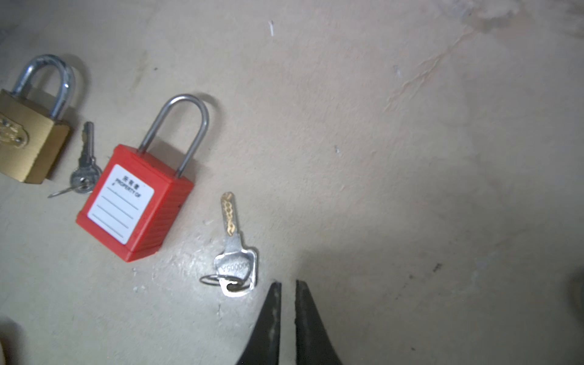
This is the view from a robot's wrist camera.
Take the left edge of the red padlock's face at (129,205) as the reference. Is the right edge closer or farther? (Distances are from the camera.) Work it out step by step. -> Normal (right, down, forward): x=-0.09, y=-0.08, z=-0.99
Result: closer
